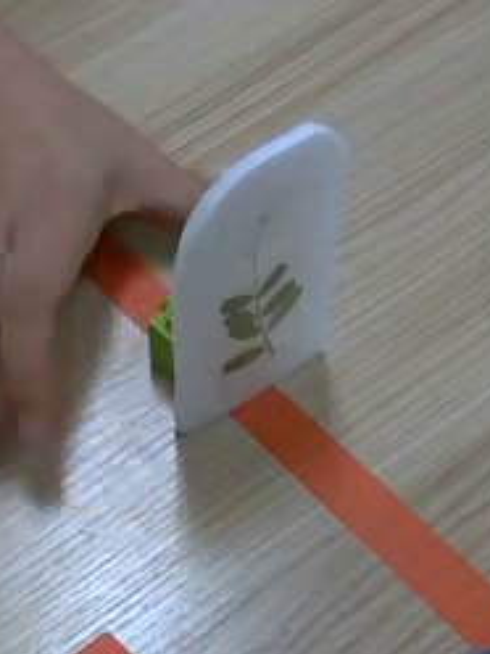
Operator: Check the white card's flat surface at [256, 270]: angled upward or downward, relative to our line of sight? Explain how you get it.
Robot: Normal (right, down, forward): (0.65, 0.54, -0.53)
Result: downward
